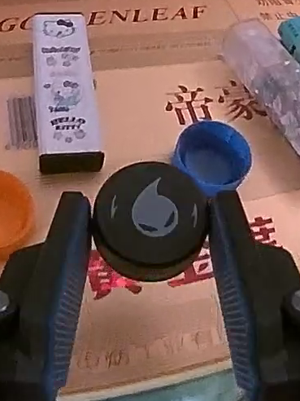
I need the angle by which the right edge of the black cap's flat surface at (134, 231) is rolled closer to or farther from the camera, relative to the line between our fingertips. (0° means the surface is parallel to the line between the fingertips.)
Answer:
Farther by 1°
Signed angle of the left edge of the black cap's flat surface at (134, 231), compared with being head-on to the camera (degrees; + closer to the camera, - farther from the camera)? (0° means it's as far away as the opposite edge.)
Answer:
0
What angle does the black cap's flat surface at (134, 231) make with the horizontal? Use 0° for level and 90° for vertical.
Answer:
11°
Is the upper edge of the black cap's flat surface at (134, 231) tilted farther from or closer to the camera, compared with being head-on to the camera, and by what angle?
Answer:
Farther by 19°
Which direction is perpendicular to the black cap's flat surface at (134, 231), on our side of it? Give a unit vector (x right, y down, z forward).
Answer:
x=0.02, y=-0.38, z=-0.92
